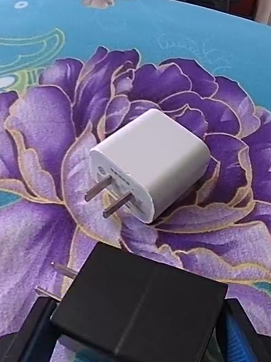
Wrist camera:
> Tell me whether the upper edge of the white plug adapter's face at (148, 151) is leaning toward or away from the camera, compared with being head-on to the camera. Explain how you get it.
Normal (right, down, forward): [0.07, -0.58, -0.81]
Result: away from the camera
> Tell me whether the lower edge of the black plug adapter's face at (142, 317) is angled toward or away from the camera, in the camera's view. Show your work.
Normal (right, down, forward): [-0.01, -0.67, -0.75]
Result: toward the camera
